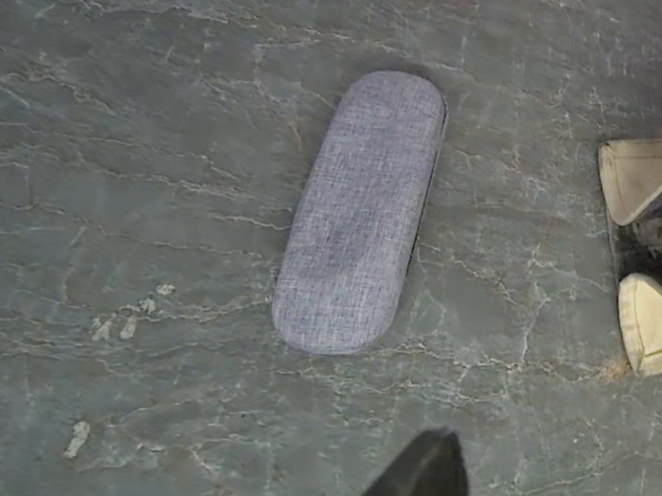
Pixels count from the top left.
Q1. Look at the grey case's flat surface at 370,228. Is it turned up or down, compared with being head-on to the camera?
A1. up

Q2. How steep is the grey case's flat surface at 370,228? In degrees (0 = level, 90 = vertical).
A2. 14°

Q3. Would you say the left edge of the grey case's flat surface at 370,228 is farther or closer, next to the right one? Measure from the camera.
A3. farther

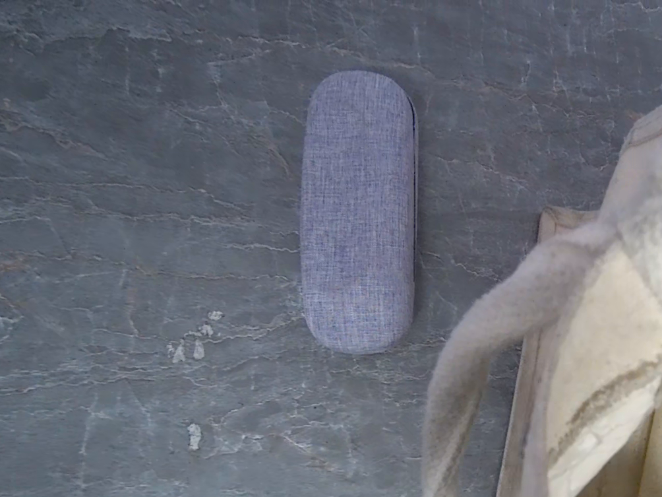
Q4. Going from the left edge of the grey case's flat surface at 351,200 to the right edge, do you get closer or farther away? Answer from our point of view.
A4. closer

